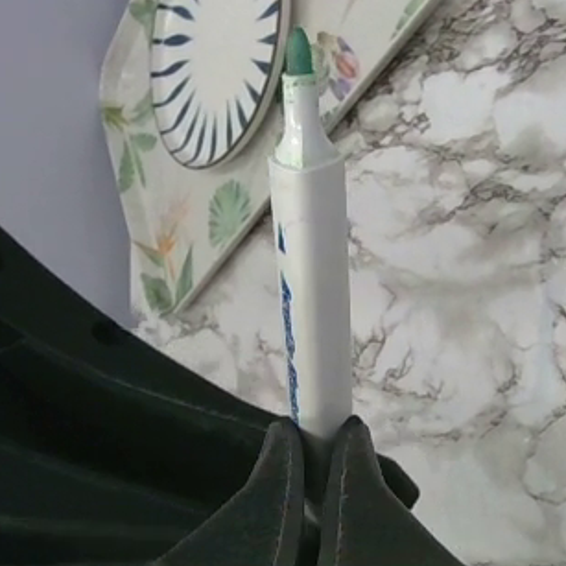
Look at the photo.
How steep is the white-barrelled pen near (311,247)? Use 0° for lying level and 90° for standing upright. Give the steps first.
Ends: upper (294,28); lower (327,451)
Axis, lower to upper (right, down, forward): [-0.09, -0.93, -0.35]
Up: [-0.82, -0.03, -0.57]
Result: 17 degrees

